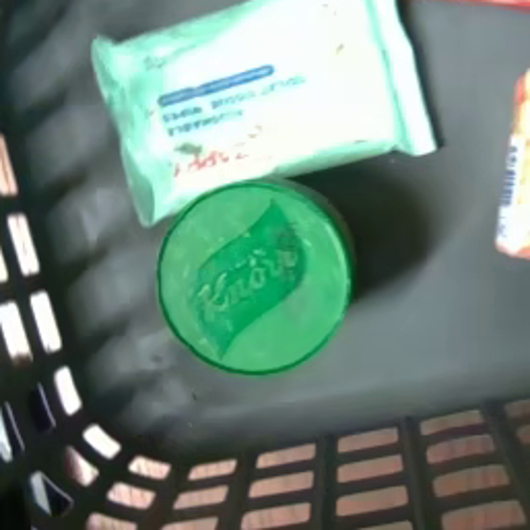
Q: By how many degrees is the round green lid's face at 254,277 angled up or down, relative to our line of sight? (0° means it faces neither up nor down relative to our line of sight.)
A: 7 deg down
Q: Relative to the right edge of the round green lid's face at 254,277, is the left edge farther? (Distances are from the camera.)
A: Yes
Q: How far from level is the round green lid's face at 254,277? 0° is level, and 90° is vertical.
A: 1 deg
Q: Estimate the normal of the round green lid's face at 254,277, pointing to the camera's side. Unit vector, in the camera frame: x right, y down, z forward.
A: (-0.15, 0.10, -0.98)
